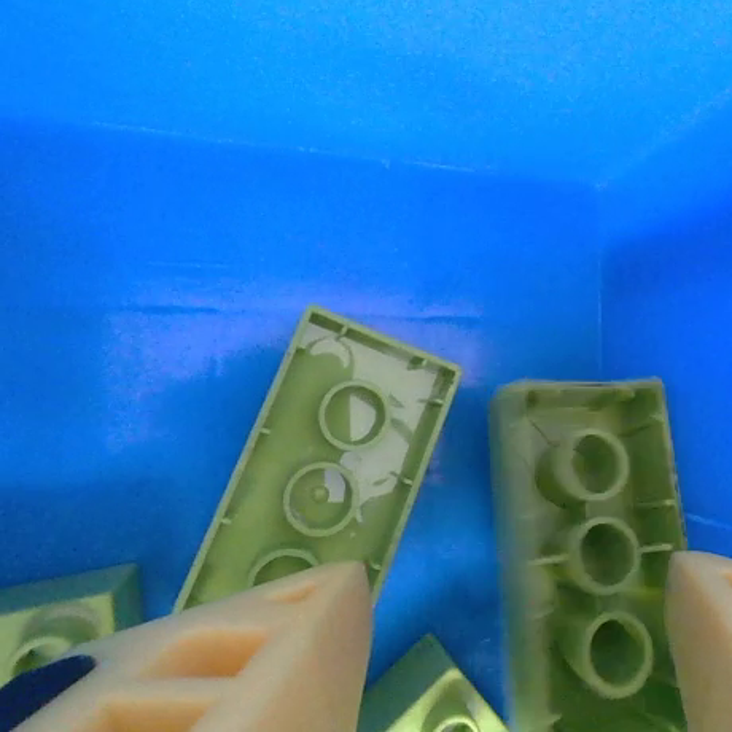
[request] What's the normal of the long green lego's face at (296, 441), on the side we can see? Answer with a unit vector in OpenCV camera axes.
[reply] [0.18, -0.07, -0.98]
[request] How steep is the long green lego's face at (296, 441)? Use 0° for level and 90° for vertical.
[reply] 4 degrees
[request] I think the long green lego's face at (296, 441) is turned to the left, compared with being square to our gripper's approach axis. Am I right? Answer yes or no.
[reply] no
